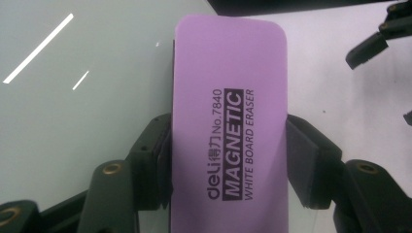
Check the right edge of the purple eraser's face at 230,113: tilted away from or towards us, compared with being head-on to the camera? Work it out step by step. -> Normal (right, down, forward): (0.12, -0.11, -0.99)
Result: Away
